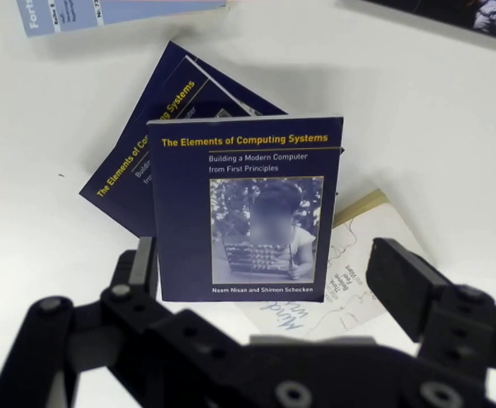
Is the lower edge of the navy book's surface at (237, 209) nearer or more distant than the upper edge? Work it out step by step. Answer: Normal (right, down, forward): [0.07, 0.40, -0.92]
Result: More distant
